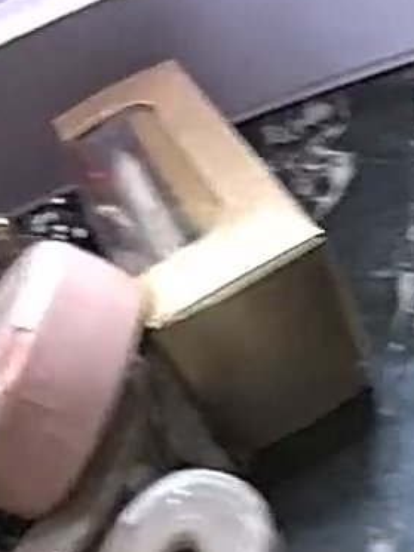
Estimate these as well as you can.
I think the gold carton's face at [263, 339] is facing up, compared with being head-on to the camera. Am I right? no
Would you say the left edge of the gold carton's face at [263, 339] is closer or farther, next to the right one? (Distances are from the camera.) closer
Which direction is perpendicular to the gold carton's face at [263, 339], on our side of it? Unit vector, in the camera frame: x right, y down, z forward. [0.34, 0.51, -0.79]
